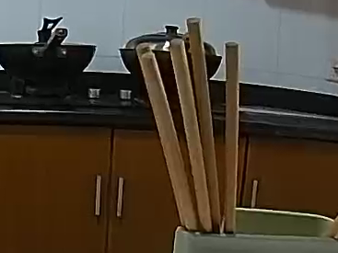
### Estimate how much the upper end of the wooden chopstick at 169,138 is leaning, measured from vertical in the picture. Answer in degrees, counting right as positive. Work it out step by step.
Ends: upper 143,45; lower 192,231
Result: -15

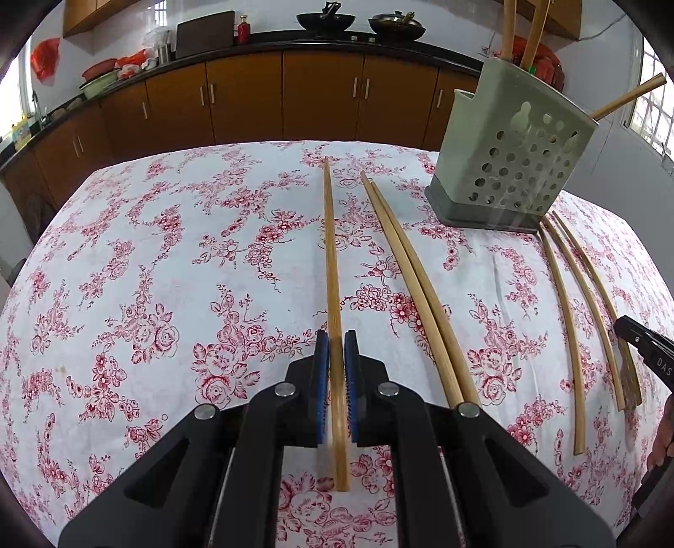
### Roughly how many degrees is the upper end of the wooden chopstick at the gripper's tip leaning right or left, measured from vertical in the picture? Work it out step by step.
Ends: upper 327,159; lower 343,491
Result: left by 3 deg

